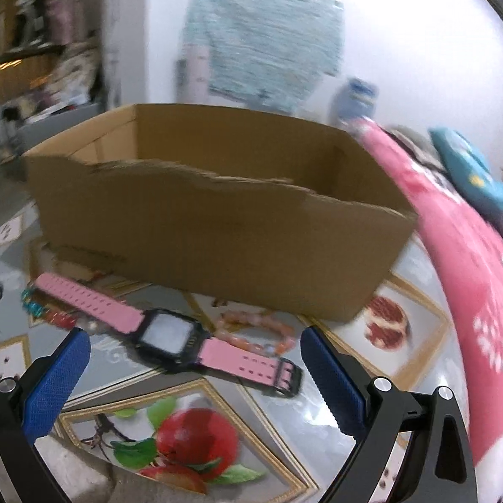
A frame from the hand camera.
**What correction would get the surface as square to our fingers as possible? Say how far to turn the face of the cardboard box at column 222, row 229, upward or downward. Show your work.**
Normal (right, down, forward): x=-0.15, y=0.67, z=-0.73
Fingers: x=-0.20, y=-0.23, z=0.95
Result: Turn it upward by 31°.

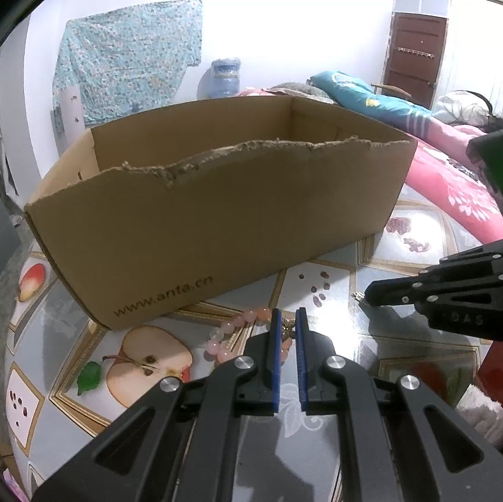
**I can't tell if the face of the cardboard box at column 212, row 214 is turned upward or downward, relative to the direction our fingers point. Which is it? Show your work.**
Normal (right, down, forward): x=0.43, y=0.64, z=-0.64
Fingers: x=0.13, y=-0.23, z=0.97
Result: Downward.

